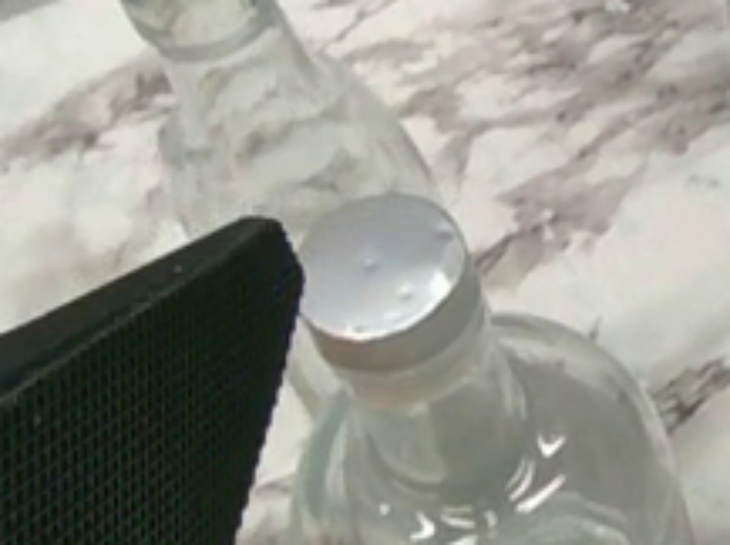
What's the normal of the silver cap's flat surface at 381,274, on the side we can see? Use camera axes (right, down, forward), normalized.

(-0.21, -0.51, -0.84)

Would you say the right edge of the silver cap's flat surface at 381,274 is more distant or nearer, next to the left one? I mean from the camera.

nearer

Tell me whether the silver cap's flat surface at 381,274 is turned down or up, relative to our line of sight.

up

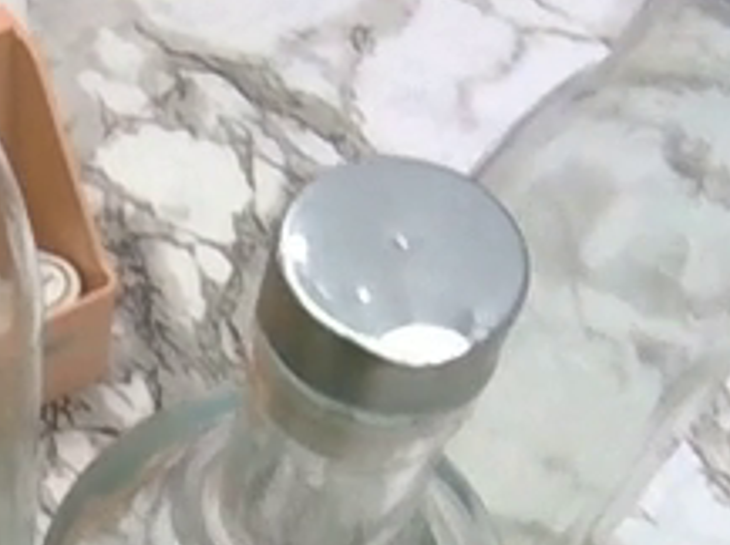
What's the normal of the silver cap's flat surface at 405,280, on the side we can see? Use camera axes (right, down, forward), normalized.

(0.20, -0.58, -0.79)

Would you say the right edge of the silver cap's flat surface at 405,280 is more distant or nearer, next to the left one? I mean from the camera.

more distant

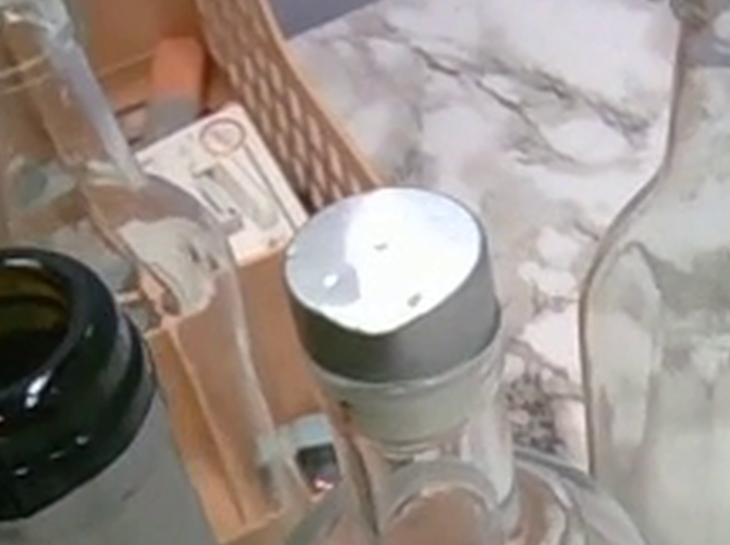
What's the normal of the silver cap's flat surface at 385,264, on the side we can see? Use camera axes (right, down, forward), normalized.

(-0.19, -0.73, -0.66)

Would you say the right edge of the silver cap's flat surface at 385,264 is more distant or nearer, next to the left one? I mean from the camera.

nearer

